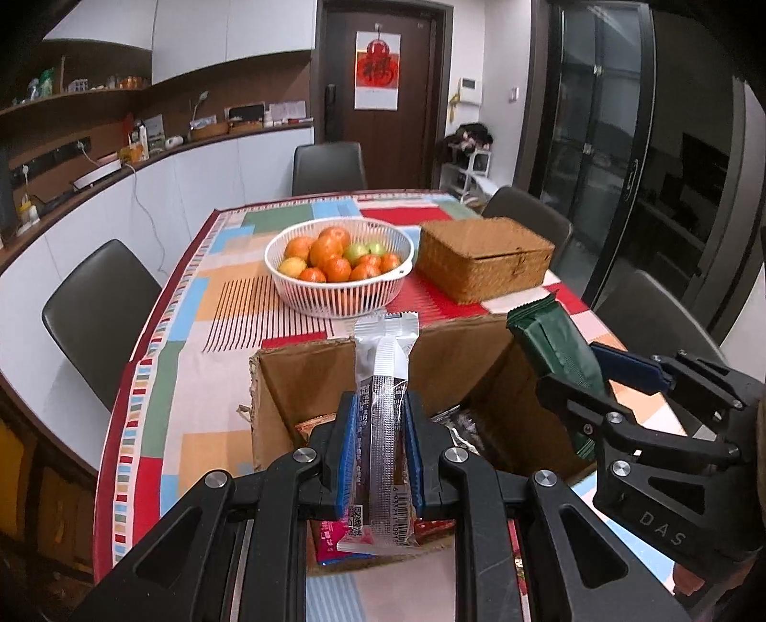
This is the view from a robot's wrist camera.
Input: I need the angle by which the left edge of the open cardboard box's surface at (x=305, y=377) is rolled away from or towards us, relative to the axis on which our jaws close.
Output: Towards by 15 degrees.
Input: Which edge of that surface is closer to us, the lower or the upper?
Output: Upper.
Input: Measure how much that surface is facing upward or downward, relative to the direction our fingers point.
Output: Down by 26 degrees.
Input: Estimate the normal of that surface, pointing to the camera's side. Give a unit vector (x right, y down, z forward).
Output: [0.27, 0.60, -0.75]
